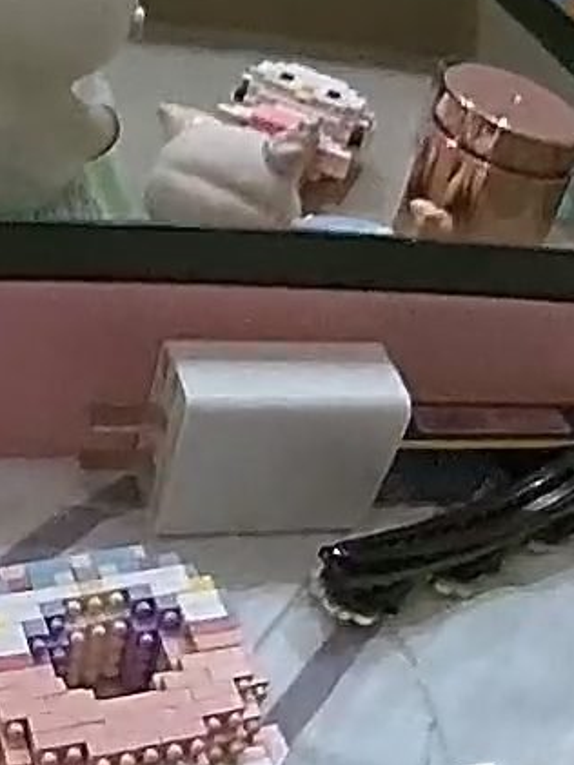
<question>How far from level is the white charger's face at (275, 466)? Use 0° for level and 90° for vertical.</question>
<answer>85 degrees</answer>
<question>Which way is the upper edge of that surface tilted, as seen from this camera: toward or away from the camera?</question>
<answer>toward the camera</answer>
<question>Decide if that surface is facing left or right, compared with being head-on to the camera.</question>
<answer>right</answer>
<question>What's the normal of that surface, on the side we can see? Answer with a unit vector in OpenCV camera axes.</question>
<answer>(0.29, 0.60, -0.74)</answer>
